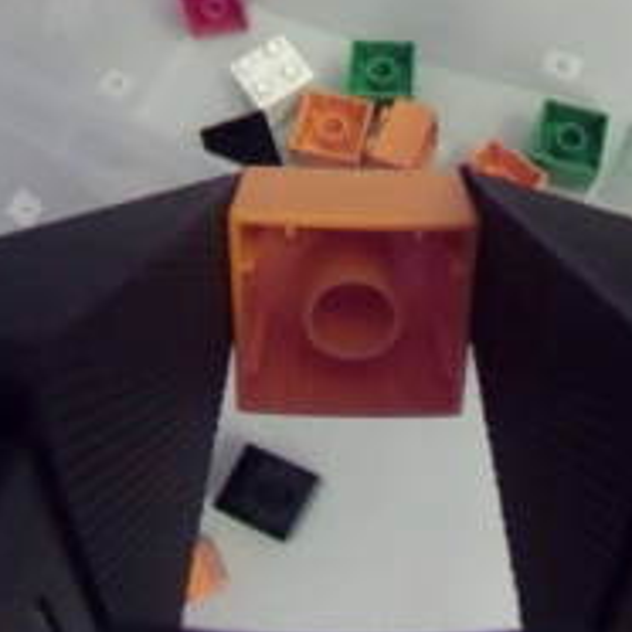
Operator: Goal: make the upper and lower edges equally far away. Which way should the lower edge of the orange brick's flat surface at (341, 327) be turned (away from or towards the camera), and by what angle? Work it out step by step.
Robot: Normal (right, down, forward): (-0.09, 0.48, -0.88)
Result: turn it 29° towards the camera
